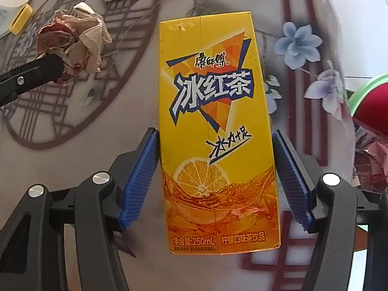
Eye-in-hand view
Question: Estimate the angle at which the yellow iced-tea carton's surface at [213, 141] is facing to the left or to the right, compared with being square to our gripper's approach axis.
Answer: 6 degrees left

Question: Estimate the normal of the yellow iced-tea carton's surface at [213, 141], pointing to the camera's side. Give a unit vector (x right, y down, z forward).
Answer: x=-0.17, y=-0.05, z=-0.98

